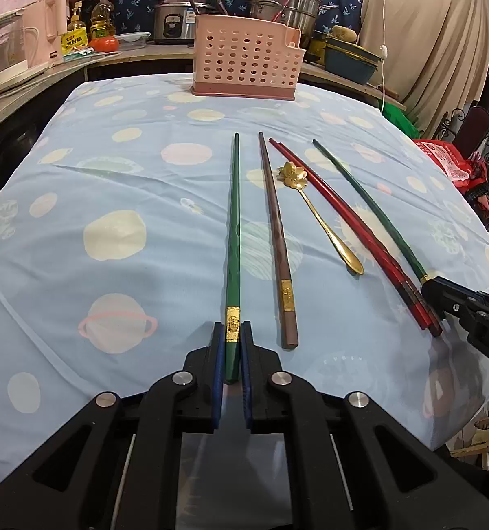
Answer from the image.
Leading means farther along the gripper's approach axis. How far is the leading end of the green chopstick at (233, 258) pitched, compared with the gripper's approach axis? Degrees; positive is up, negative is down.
39
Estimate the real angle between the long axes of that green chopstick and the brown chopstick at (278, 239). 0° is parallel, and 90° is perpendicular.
1°
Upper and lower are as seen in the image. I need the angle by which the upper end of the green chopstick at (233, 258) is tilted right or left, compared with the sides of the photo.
1° right
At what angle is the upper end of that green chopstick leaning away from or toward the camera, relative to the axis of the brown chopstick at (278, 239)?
0°
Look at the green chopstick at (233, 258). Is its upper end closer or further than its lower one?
Further
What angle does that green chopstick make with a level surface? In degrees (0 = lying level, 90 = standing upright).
0°
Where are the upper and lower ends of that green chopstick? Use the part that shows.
(236, 133) and (231, 383)
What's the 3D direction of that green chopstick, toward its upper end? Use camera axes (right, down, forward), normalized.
x=-0.01, y=-0.82, z=0.58
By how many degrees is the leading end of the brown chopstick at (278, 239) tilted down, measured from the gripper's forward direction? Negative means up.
-39
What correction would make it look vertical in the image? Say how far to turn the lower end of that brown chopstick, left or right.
Turn it 8° left
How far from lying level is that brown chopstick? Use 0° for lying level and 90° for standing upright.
0°
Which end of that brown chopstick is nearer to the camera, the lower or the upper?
Lower
